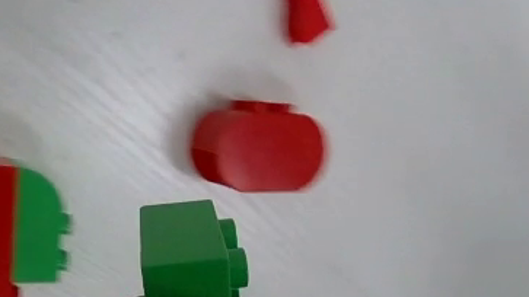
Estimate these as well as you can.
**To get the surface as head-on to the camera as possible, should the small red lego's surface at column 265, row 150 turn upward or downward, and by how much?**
Turn it upward by 7°.

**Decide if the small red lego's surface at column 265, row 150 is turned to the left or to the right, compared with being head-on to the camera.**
To the right.

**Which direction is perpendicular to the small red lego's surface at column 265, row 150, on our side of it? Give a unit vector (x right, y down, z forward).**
[0.53, 0.10, -0.84]

